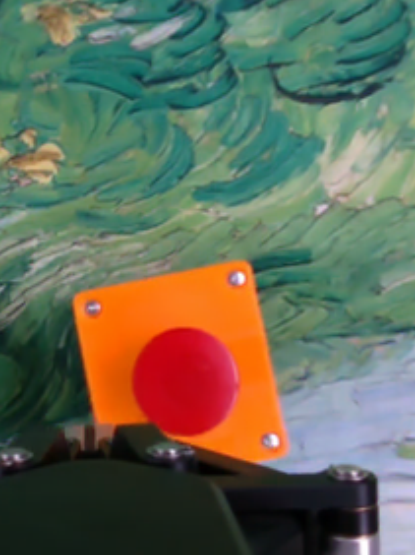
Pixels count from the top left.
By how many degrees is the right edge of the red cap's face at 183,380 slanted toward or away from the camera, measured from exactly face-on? Away from the camera by 2 degrees
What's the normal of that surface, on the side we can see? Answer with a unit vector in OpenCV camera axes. (0.06, -0.03, -1.00)
